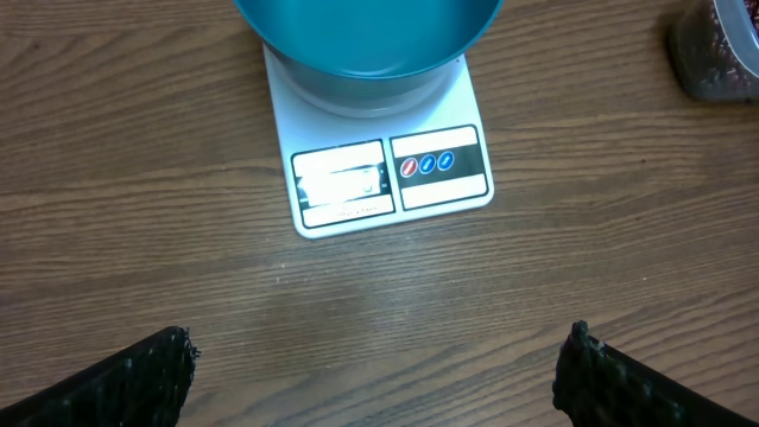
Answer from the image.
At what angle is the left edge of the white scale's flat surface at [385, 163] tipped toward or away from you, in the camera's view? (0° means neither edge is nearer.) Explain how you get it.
Normal (right, down, forward): [0.11, -0.06, -0.99]
Result: 7° toward
